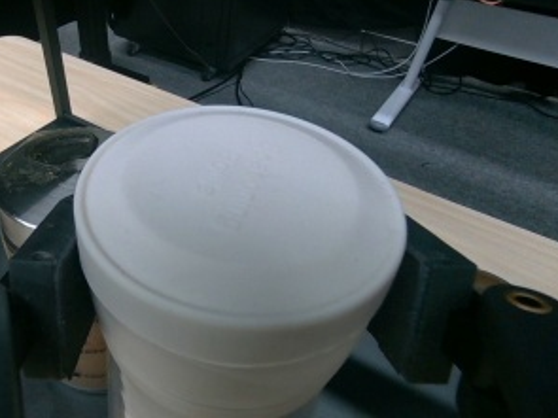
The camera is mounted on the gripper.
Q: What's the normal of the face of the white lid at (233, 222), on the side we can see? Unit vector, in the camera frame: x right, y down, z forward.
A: (0.18, -0.70, -0.69)
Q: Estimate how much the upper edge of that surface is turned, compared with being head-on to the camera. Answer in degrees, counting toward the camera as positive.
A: -43
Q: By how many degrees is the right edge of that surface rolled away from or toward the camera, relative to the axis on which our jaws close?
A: Away from the camera by 1°.
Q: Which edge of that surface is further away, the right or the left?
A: The right edge.
